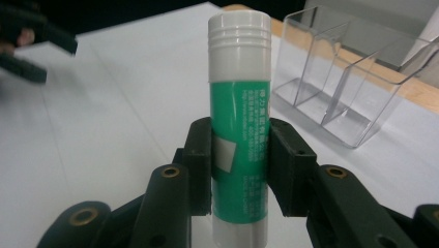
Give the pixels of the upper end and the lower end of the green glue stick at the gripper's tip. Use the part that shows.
x=237, y=11 and x=242, y=247
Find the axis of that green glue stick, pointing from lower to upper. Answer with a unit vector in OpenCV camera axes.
(-0.03, -0.99, -0.10)
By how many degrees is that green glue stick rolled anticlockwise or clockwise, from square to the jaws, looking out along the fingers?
Anticlockwise by 2°
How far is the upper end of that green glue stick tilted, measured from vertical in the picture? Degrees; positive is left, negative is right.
1
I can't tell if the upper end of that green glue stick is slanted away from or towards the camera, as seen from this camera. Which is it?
Towards
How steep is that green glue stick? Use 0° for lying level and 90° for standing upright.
50°
